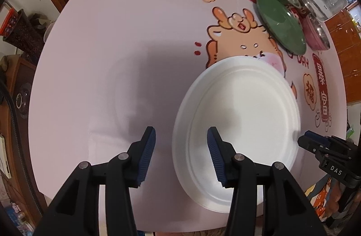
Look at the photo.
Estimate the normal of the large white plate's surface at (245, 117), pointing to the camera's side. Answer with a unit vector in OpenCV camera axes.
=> x=0.17, y=0.05, z=-0.98
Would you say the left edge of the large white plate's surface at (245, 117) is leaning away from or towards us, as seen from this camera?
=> towards us
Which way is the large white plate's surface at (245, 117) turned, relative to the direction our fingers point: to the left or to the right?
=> to the right
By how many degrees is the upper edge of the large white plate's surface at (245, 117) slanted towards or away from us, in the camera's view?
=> towards us by 3 degrees
